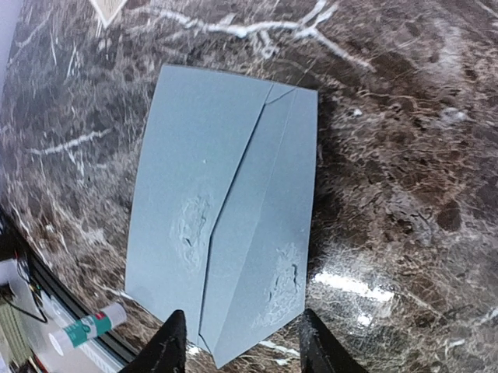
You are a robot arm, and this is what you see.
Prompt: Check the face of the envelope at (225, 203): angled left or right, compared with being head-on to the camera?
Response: Left.

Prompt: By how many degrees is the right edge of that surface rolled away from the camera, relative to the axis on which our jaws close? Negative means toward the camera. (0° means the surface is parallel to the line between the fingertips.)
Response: -27

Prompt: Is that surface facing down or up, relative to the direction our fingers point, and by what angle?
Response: Up by 20 degrees.

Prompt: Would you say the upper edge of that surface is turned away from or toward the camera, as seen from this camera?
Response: Toward.

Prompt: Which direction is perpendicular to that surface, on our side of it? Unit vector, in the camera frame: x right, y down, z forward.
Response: [-0.43, 0.09, -0.90]

